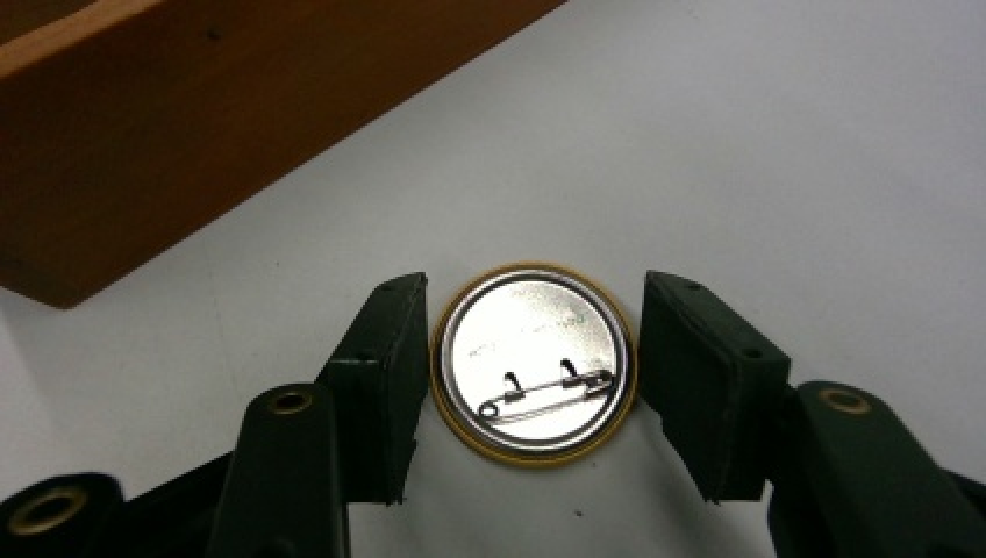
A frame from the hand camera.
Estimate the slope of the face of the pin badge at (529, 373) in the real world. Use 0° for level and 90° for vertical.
1 deg
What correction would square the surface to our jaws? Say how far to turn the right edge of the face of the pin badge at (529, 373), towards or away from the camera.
0 deg
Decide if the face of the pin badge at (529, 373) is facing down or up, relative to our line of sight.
up
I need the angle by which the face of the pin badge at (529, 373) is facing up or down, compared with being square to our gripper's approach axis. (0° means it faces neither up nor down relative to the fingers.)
up by 41 deg
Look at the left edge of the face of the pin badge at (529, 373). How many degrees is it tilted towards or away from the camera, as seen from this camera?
towards the camera by 4 deg
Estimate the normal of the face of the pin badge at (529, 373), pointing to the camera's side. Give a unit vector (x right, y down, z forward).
x=0.00, y=-0.41, z=-0.91
